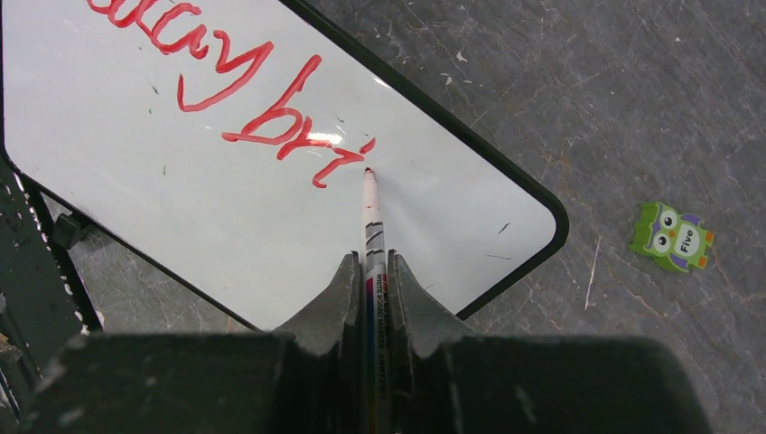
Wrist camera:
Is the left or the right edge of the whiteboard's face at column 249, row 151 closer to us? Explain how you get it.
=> Normal (right, down, forward): x=-0.25, y=0.51, z=-0.82
Result: Right.
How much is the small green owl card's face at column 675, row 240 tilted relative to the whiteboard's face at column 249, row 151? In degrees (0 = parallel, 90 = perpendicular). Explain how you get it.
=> Normal (right, down, forward): x=0.15, y=-0.03, z=-0.99
Other normal: x=-0.25, y=0.51, z=-0.82
Result: 41 degrees.
